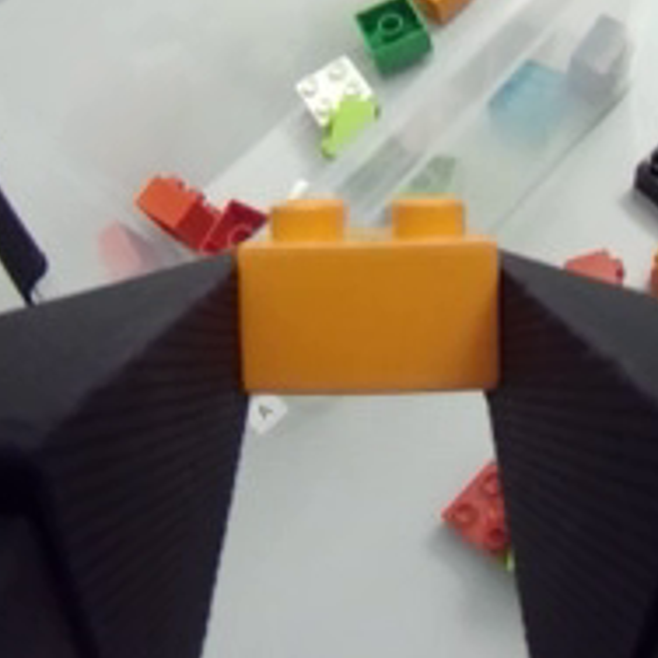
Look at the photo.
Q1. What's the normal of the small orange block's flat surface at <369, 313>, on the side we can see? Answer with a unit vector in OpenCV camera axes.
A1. (-0.07, 0.25, -0.97)

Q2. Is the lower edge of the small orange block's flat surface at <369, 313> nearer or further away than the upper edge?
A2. Further away.

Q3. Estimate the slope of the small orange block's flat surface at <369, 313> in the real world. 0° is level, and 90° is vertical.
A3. 34°.

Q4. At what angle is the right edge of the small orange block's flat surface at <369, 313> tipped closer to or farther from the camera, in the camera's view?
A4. Closer by 1°.

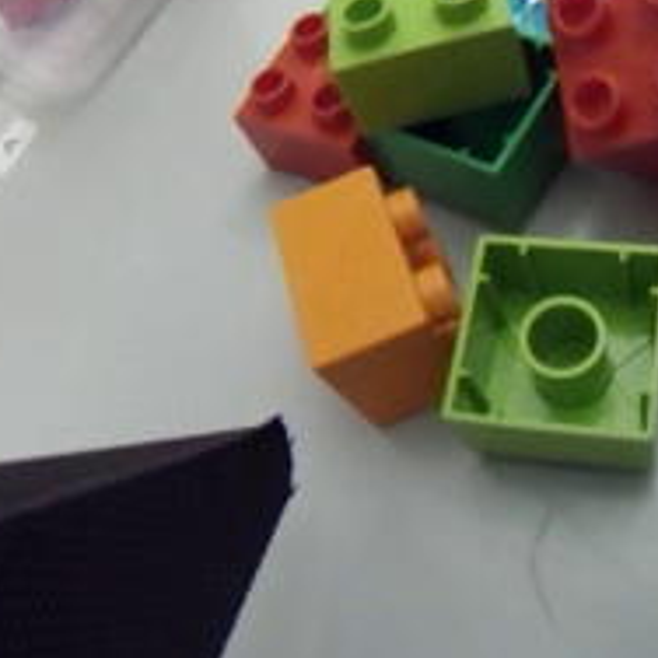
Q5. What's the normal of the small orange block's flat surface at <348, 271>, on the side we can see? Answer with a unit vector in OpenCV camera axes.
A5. (-0.39, -0.38, -0.84)

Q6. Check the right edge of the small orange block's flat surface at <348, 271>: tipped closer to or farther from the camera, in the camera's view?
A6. Closer.

